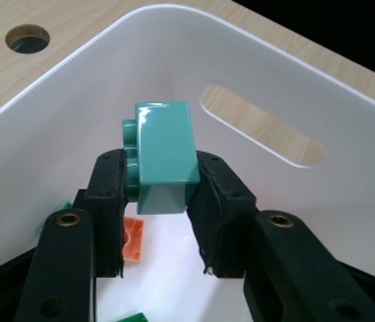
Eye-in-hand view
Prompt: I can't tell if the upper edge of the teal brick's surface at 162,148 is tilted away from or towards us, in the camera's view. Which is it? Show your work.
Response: Normal (right, down, forward): x=0.20, y=-0.40, z=-0.90
Result: away from us

